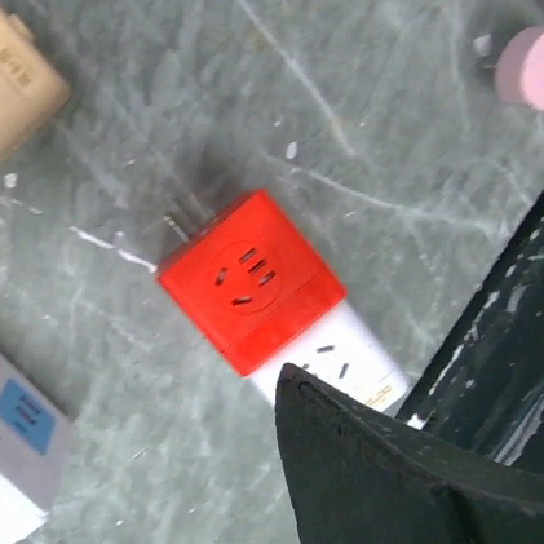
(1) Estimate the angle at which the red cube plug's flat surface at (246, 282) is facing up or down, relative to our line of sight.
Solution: 8 degrees down
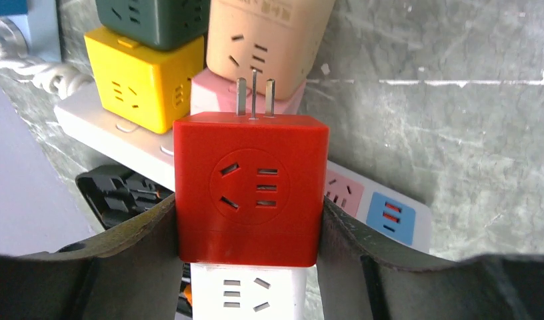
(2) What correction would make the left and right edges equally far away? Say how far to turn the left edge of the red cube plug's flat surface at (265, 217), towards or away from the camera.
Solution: 0 degrees
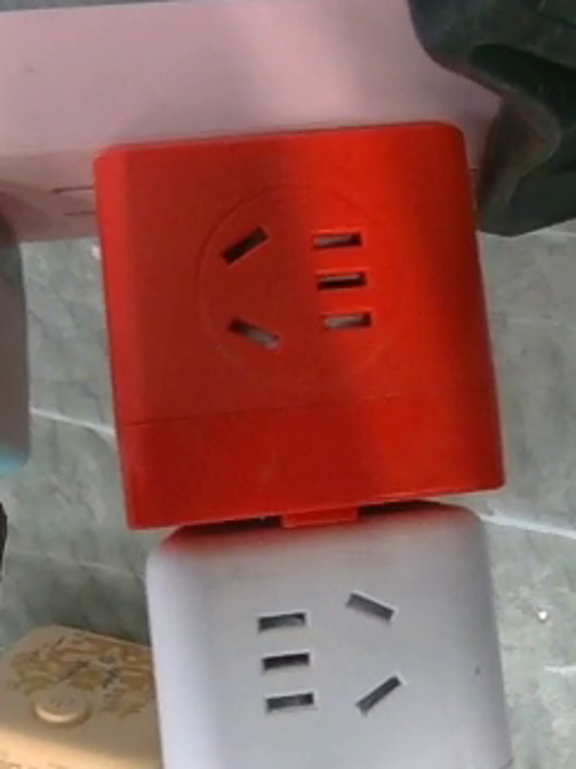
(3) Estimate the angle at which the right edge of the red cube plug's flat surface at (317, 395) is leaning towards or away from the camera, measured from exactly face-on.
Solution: 3 degrees away
